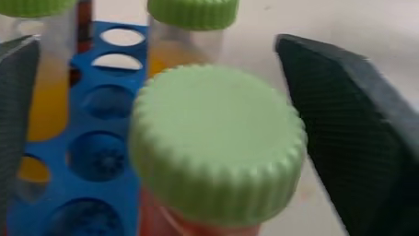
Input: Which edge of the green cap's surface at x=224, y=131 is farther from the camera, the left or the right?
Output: right
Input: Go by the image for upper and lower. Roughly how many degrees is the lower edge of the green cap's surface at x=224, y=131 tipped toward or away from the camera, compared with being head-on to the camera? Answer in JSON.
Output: {"direction": "toward", "degrees": 47}
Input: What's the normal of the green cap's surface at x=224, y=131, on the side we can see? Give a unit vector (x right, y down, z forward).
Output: [0.18, -0.73, -0.66]
